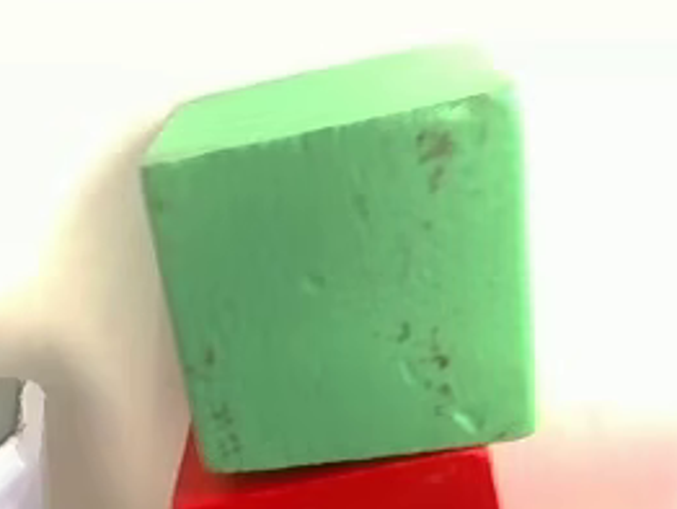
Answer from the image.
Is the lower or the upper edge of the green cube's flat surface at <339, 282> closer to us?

Upper.

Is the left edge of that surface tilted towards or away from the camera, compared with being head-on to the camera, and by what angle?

0°.

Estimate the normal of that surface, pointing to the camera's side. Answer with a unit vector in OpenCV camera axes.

[0.00, 0.29, -0.96]

